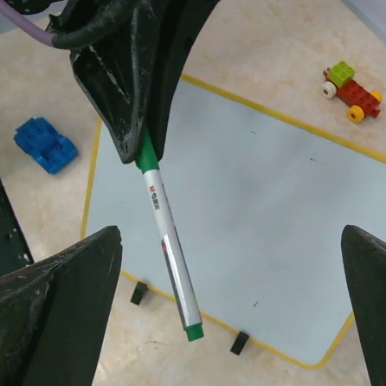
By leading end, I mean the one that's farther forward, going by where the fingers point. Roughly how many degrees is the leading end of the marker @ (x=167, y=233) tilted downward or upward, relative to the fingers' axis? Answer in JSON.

{"direction": "up", "degrees": 20}

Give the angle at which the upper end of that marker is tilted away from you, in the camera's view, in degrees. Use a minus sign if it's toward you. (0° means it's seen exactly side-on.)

16

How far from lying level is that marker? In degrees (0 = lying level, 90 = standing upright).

3°.

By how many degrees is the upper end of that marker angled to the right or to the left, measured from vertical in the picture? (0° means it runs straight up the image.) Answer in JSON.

{"direction": "left", "degrees": 16}

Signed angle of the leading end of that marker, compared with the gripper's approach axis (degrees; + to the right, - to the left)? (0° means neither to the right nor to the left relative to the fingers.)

-20

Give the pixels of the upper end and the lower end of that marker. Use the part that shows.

(x=139, y=132) and (x=197, y=339)

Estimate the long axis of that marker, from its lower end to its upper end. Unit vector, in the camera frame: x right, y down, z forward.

[-0.28, -0.90, 0.33]

